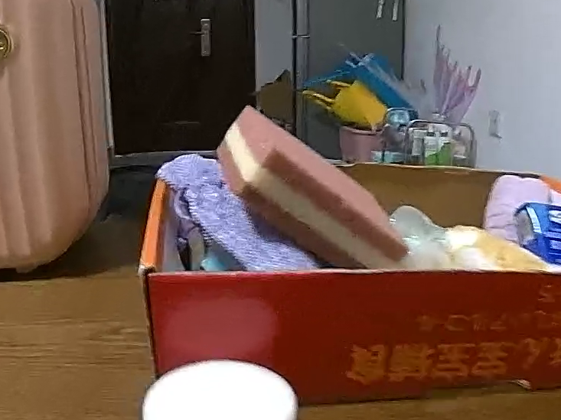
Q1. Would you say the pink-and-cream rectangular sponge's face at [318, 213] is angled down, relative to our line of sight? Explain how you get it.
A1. Normal (right, down, forward): (0.21, 0.42, -0.88)
Result: yes

